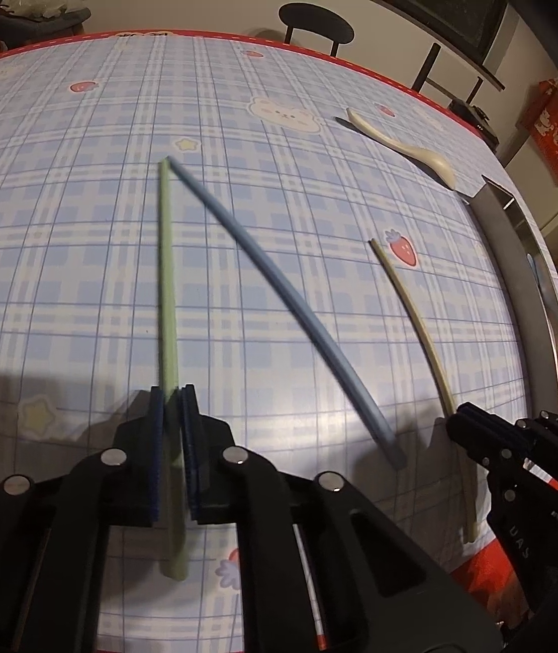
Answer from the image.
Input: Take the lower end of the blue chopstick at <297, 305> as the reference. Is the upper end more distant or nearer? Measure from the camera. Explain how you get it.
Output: Ends: upper <167, 157>; lower <401, 469>
Axis, lower to upper (right, down, forward): [-0.60, -0.80, 0.08]
Result: More distant.
